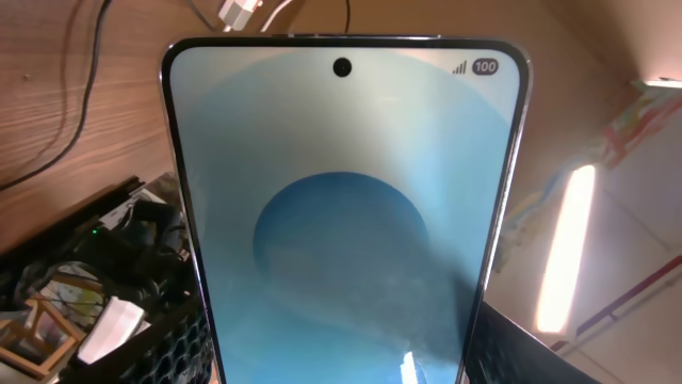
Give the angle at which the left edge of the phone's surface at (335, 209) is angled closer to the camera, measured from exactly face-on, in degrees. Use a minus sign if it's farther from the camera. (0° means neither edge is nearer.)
-3
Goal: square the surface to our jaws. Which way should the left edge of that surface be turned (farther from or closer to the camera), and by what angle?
turn it closer to the camera by 1 deg
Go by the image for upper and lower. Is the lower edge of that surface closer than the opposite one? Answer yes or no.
no
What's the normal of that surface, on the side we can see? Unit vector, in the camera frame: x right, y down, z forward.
(-0.02, 0.37, -0.93)
